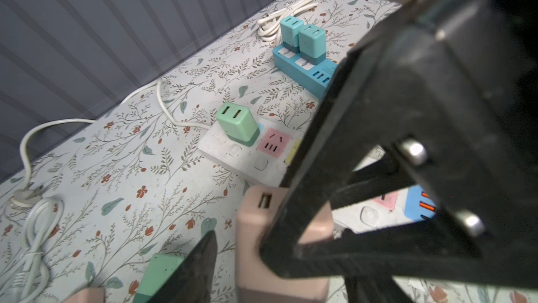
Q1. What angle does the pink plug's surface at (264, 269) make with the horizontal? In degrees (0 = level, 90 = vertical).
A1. 46°

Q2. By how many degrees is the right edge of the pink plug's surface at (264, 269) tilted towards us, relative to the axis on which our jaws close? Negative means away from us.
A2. 10

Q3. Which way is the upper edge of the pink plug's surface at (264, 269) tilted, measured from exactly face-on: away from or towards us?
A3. towards us

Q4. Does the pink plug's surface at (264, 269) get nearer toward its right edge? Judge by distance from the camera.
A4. yep

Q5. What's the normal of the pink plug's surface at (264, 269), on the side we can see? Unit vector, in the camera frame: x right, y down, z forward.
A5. [-0.21, 0.26, -0.94]

